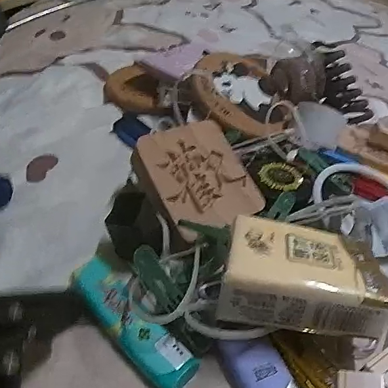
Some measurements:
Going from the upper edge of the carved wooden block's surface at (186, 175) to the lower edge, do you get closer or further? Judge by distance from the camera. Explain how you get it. Normal (right, down, forward): x=0.30, y=-0.59, z=-0.75
Result: Closer.
